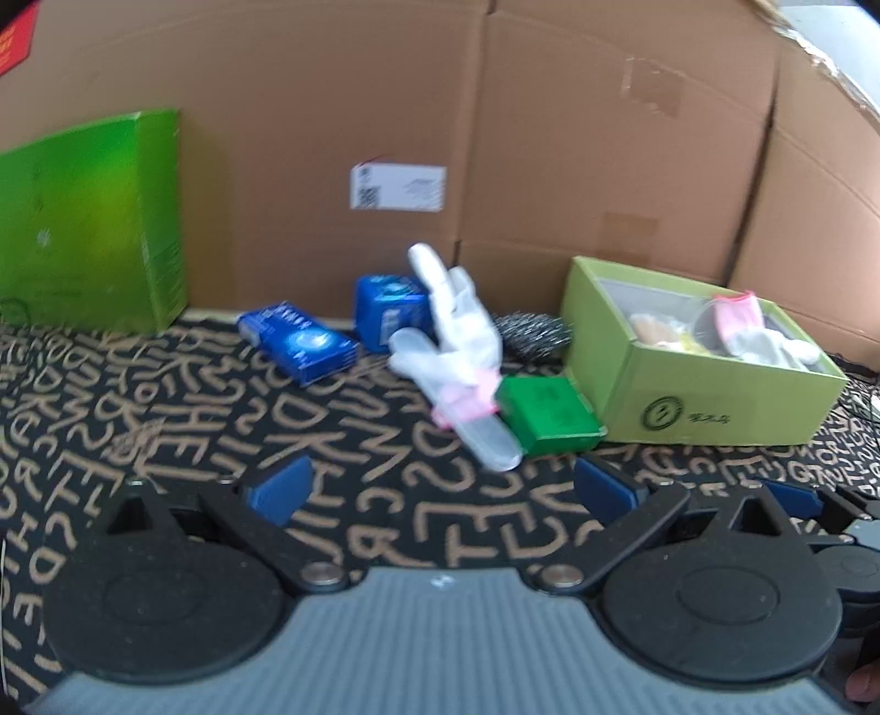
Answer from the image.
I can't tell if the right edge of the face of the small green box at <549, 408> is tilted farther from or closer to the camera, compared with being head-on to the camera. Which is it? Farther
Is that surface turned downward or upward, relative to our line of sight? Up
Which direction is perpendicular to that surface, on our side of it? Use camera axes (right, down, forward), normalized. x=0.26, y=-0.76, z=-0.59
